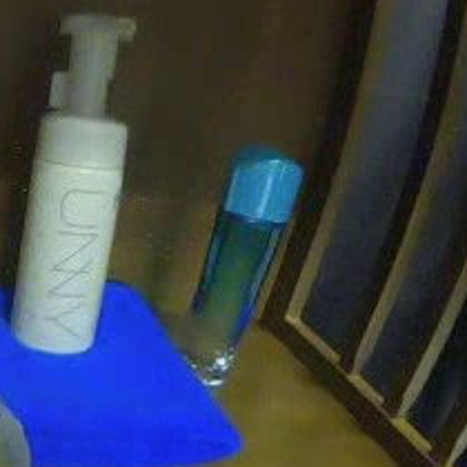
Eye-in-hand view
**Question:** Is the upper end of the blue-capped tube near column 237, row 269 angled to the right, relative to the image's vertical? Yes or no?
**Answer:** Yes

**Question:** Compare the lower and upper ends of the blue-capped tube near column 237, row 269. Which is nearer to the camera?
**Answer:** Upper

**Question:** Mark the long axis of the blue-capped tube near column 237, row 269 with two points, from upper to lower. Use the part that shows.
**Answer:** column 271, row 152 and column 195, row 384

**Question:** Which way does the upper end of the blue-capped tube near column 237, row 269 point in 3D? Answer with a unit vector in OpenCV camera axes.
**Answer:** (0.24, -0.90, -0.36)

